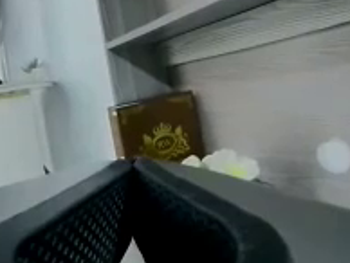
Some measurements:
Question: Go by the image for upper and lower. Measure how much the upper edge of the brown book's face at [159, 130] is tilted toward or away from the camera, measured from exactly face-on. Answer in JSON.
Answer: {"direction": "toward", "degrees": 6}

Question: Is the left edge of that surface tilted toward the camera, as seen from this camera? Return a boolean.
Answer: True

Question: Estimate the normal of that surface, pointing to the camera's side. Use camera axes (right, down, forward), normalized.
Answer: [0.50, 0.10, -0.86]

